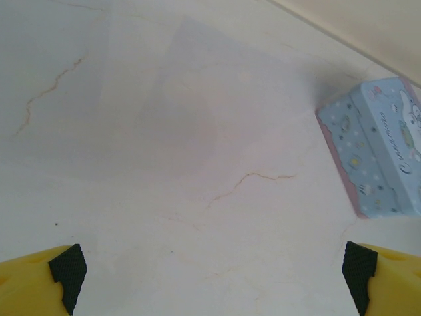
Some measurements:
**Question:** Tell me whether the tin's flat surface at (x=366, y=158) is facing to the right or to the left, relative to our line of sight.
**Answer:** left

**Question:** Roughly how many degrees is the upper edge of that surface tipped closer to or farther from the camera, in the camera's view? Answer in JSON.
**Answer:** {"direction": "closer", "degrees": 15}

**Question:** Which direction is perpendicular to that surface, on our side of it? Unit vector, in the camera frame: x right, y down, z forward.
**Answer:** x=-0.88, y=0.22, z=-0.43

